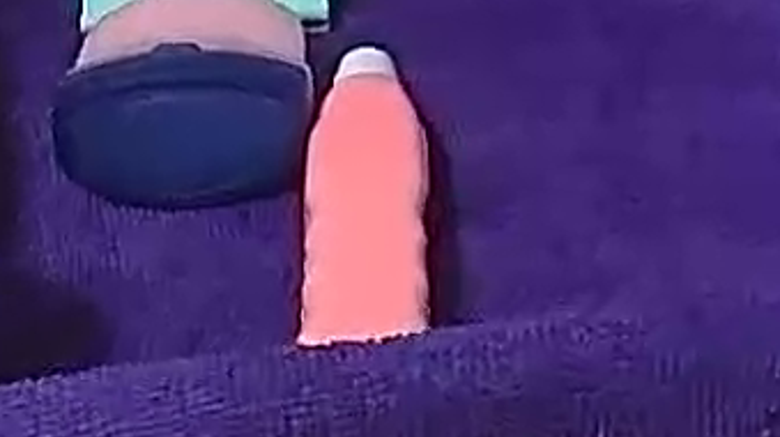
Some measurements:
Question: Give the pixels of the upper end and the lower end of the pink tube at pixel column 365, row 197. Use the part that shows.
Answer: column 372, row 47 and column 357, row 347

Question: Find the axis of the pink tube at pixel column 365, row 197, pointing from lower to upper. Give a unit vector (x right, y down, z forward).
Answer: x=0.02, y=-0.58, z=0.81

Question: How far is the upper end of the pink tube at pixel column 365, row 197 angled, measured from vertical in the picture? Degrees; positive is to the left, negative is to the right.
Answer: -3

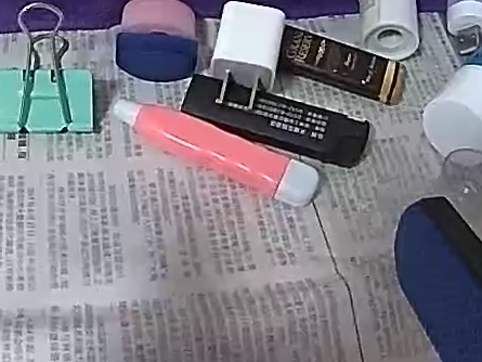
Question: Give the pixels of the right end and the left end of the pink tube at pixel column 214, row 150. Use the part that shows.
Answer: column 316, row 193 and column 113, row 105

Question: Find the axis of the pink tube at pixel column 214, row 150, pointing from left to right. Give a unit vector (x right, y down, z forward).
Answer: x=0.91, y=0.40, z=-0.09

